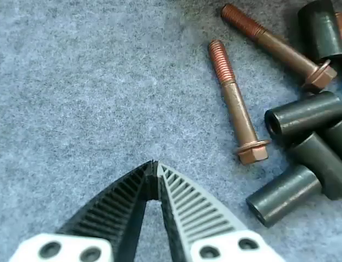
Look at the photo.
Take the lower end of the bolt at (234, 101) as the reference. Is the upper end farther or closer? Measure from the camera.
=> farther
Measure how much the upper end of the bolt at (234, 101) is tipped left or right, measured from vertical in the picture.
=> left by 19°
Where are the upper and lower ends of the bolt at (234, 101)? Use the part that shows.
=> (212, 40) and (255, 161)
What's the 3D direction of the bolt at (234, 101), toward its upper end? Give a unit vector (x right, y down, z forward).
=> [-0.25, -0.94, 0.24]
